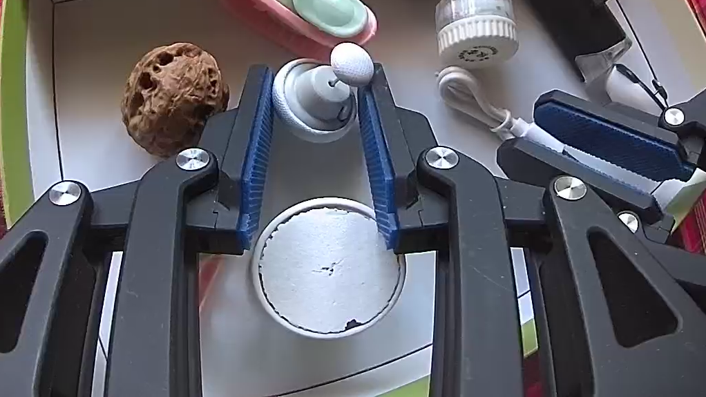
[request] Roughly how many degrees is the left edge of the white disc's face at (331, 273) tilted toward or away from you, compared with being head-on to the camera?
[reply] Toward by 10 degrees.
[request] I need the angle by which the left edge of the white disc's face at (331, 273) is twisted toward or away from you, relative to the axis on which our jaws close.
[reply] Toward by 7 degrees.
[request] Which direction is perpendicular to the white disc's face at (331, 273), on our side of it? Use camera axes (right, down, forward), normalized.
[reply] (0.22, -0.06, -0.97)
